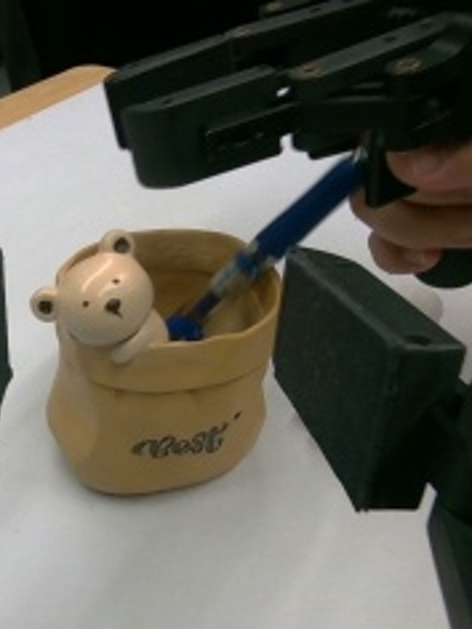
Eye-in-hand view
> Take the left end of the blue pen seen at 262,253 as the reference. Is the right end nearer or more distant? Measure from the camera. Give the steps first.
Ends: right 363,163; left 171,334
Axis, left to right (right, down, forward): x=0.72, y=-0.63, z=-0.28
Result: Nearer.
